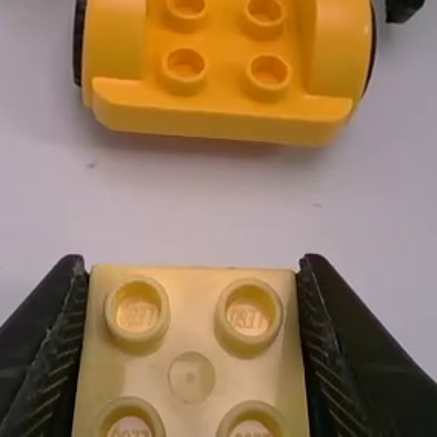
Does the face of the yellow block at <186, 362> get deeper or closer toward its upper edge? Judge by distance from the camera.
Deeper.
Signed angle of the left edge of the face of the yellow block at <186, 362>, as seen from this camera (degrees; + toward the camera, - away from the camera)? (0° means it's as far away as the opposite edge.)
2
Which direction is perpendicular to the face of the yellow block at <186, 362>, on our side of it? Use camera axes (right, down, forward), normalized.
[0.07, -0.39, -0.92]
